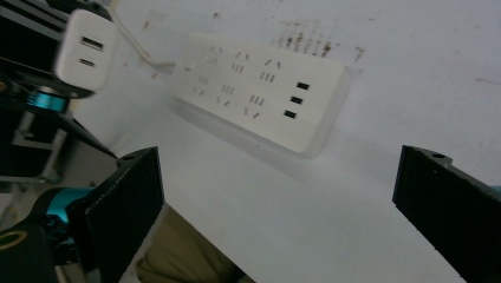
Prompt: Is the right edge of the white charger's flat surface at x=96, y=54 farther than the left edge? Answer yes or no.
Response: yes

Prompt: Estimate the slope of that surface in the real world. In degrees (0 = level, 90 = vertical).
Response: 77 degrees

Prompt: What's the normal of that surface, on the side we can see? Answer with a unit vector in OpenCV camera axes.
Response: [0.66, 0.16, -0.73]

